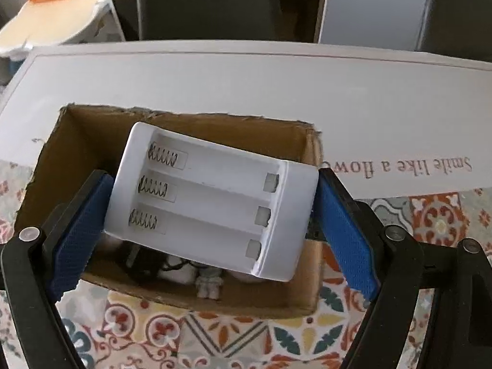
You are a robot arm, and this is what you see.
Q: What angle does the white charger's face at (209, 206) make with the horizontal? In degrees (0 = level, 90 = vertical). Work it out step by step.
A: Normal (right, down, forward): [0.13, -0.07, -0.99]
Up: [0.00, -0.41, -0.91]
Result: 21°.
